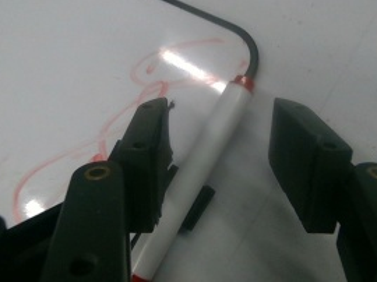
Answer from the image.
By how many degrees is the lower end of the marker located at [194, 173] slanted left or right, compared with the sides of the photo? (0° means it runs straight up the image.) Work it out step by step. Ends: lower [138, 277]; upper [244, 81]
Result: Left by 29 degrees
